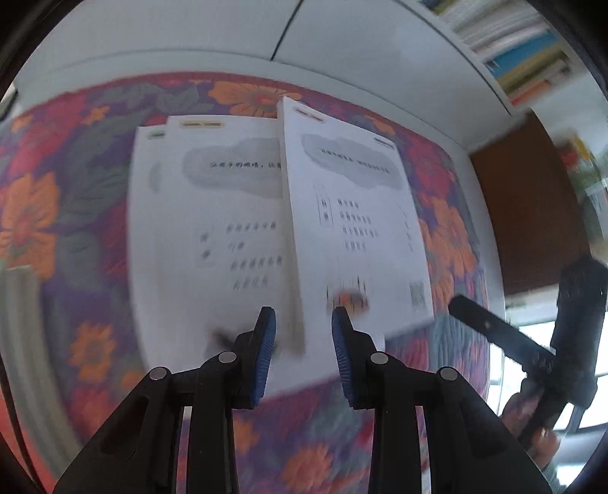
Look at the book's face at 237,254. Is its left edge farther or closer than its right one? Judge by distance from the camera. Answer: Closer
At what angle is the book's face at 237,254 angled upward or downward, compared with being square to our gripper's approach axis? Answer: Up by 29 deg
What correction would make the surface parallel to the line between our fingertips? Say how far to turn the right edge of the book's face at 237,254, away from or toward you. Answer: Turn it toward me by 22 deg
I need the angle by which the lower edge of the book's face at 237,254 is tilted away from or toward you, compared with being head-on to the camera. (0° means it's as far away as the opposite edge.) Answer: Toward by 12 deg
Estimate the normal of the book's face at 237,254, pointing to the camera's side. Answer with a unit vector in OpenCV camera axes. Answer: (0.40, -0.24, -0.88)
